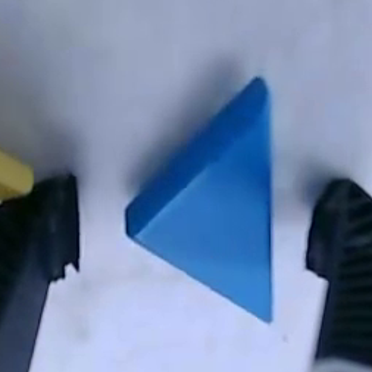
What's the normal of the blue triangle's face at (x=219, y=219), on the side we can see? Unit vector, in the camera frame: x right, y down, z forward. x=0.14, y=0.56, z=-0.82
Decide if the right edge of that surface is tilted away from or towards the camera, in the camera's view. away from the camera
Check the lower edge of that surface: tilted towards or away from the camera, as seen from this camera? away from the camera
